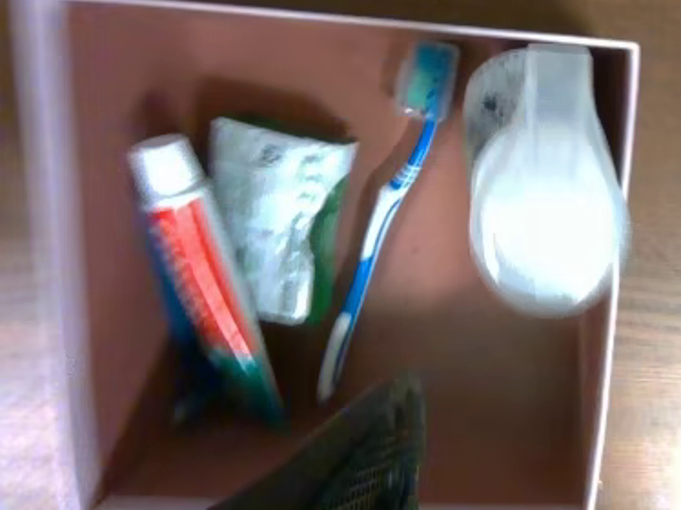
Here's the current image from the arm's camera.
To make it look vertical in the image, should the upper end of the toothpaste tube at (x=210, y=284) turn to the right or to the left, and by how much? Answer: turn it 23° right
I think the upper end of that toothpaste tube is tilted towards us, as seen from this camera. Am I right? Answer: yes
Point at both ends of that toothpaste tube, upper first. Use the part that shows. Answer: (x=149, y=139) and (x=269, y=424)
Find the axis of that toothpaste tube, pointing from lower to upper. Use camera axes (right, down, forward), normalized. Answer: (-0.25, -0.85, -0.47)
